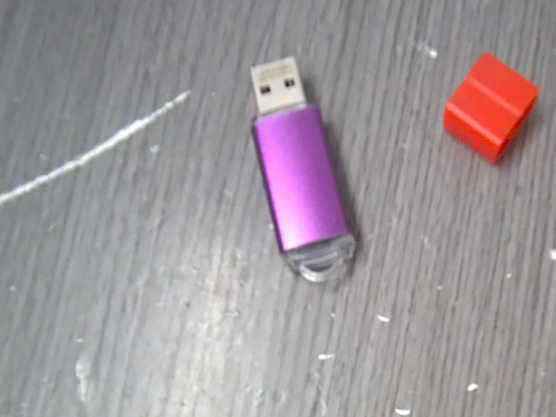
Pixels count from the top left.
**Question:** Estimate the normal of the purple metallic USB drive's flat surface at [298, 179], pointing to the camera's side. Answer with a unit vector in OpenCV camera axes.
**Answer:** (-0.22, -0.46, -0.86)

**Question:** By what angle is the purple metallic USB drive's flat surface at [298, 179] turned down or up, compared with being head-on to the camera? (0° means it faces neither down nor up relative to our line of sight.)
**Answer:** 31° up

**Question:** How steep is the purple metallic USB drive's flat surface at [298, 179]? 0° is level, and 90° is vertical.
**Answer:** 2°

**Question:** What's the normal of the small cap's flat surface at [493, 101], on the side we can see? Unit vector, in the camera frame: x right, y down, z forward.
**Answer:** (-0.28, -0.46, -0.84)

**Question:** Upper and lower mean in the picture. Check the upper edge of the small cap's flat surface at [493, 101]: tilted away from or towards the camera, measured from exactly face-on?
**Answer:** Away from the camera

